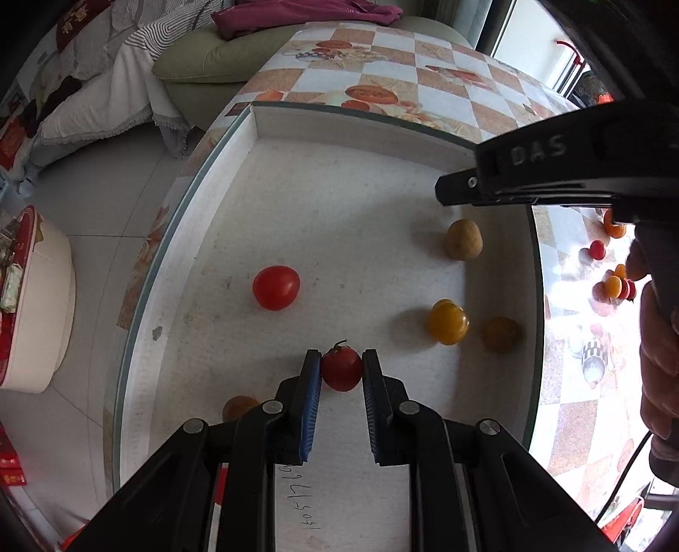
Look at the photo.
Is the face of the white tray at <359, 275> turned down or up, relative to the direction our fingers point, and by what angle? Up by 33 degrees
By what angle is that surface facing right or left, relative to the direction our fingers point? Right by 2 degrees
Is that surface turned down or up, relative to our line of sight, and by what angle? Up by 21 degrees
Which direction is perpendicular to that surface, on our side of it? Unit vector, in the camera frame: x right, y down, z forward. (0.03, -0.36, -0.93)
